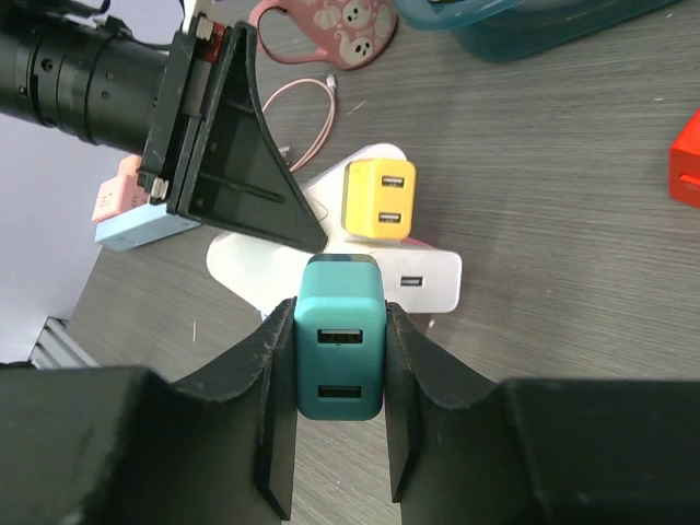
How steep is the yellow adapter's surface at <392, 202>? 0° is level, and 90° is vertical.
60°
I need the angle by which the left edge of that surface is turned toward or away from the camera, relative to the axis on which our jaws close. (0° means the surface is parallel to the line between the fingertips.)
18° toward the camera
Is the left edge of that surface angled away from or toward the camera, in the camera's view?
toward the camera
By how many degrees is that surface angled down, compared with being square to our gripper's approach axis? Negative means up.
-42
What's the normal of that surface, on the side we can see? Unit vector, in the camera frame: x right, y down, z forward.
(0.30, 0.14, -0.94)
